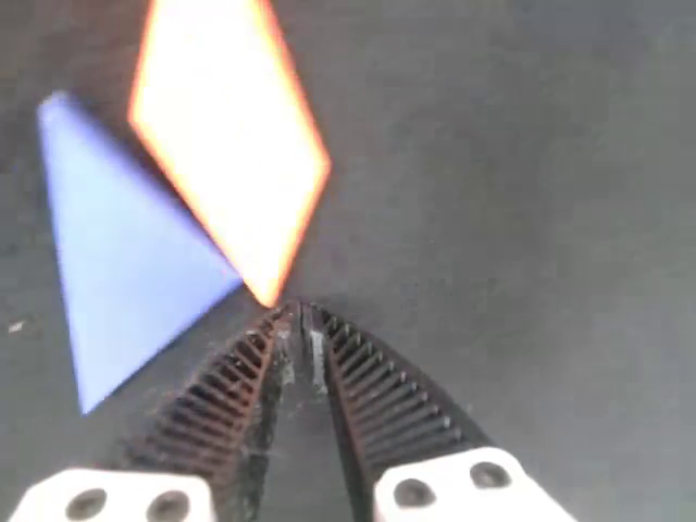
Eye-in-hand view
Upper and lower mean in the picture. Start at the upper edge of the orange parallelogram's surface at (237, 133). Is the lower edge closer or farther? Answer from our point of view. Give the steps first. Normal (right, down, forward): [0.34, 0.40, -0.85]
Result: farther
